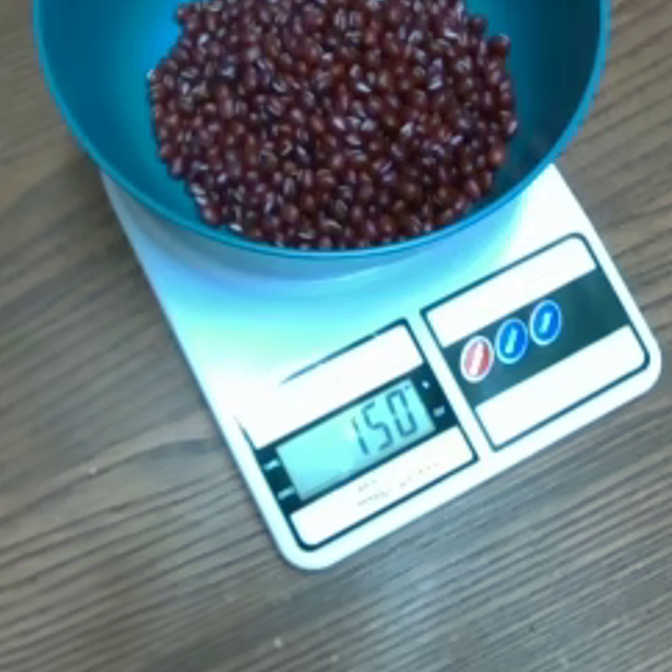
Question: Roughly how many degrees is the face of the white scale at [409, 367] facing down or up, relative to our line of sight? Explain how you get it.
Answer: Normal (right, down, forward): x=0.07, y=-0.14, z=-0.99
Result: 6° up.

